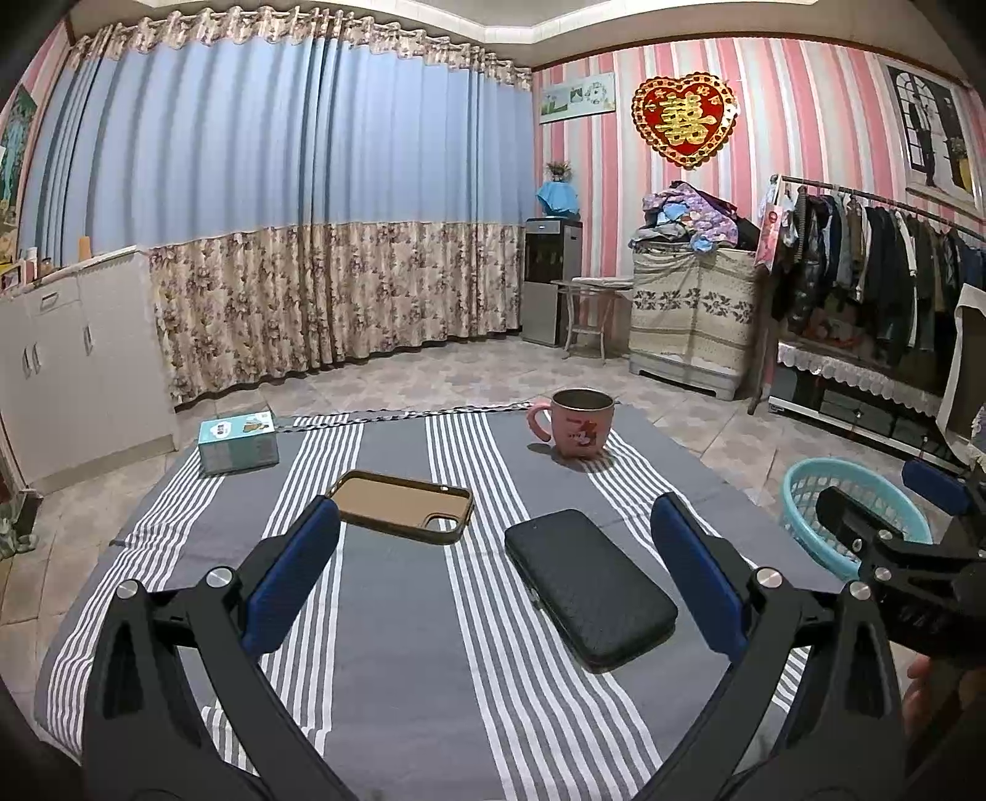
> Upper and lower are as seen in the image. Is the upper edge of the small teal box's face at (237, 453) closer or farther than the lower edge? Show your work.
Normal (right, down, forward): [0.59, 0.26, -0.76]
Result: Closer.
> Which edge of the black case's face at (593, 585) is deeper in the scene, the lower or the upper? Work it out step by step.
Normal (right, down, forward): [-0.01, -0.93, -0.38]
Result: The upper edge.
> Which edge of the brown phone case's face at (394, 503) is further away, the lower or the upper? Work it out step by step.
Normal (right, down, forward): [0.01, -0.92, -0.38]
Result: The upper edge.
